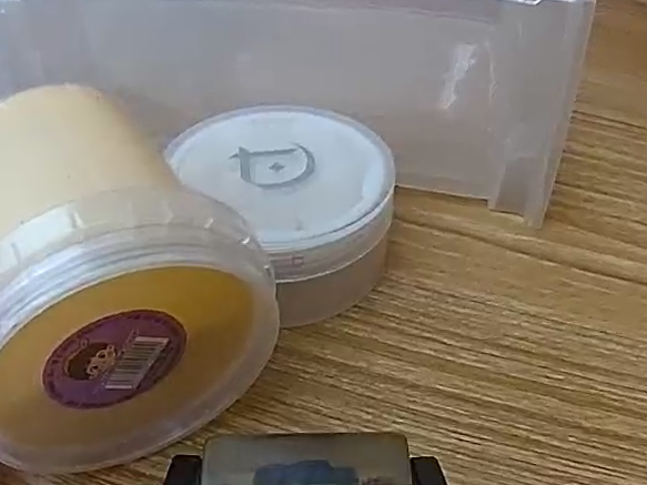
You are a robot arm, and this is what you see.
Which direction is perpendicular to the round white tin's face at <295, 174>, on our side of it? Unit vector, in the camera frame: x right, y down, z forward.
x=0.00, y=-0.73, z=-0.69
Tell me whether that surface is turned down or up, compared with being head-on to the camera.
up
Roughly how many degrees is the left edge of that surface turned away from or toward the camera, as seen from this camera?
3 degrees away
